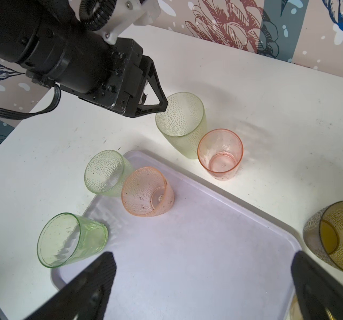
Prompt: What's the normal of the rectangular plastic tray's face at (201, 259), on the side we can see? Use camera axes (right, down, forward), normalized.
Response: (-0.33, -0.36, -0.87)

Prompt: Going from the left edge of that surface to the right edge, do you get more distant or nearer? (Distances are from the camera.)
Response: nearer

